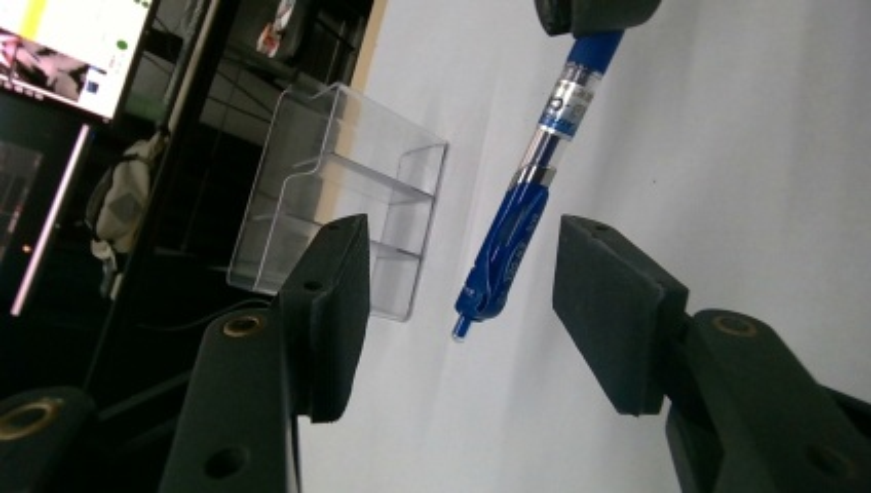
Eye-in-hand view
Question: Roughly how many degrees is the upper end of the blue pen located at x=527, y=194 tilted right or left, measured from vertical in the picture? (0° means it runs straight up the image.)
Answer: right by 24°

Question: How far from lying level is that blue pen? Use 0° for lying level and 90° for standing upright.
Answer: 7°

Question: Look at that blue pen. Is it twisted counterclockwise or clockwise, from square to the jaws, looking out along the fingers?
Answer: clockwise

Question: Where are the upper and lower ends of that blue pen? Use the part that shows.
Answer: x=602, y=25 and x=461, y=342

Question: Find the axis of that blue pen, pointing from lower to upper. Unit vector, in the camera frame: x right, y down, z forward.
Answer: x=0.36, y=-0.90, z=-0.26

